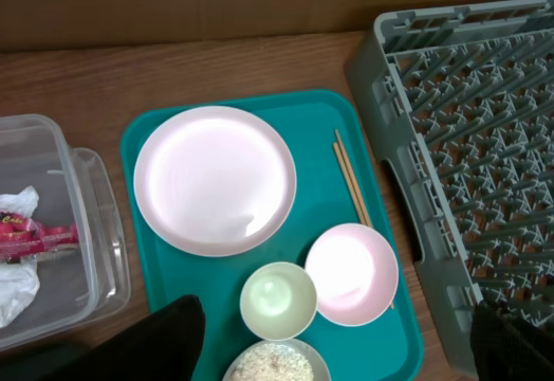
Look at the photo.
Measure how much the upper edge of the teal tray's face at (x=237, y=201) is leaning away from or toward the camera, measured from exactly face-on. away by 8 degrees
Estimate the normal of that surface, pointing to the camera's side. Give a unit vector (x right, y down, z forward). x=0.15, y=-0.18, z=-0.97
